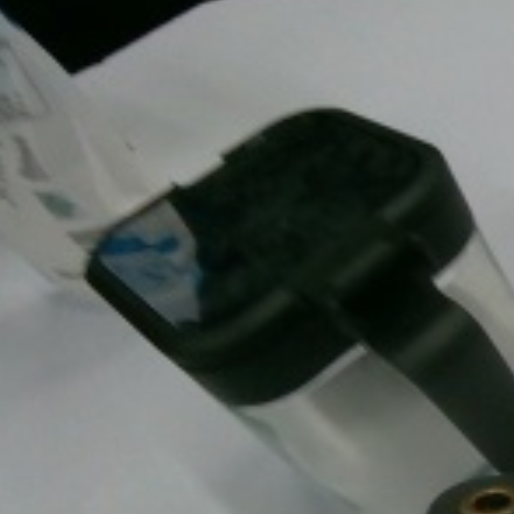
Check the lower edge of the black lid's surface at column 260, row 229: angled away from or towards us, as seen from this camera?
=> Towards.
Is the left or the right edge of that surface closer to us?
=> Right.
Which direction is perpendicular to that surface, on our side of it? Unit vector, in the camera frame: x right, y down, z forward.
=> x=-0.53, y=-0.71, z=-0.47
